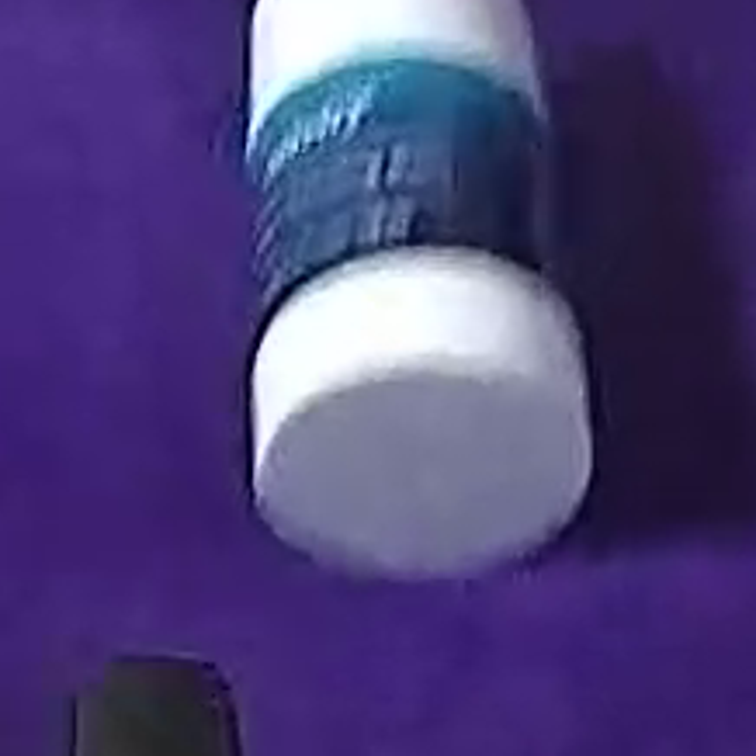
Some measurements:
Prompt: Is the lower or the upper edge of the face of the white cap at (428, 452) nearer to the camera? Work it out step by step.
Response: Normal (right, down, forward): (0.03, 0.69, -0.72)
Result: upper

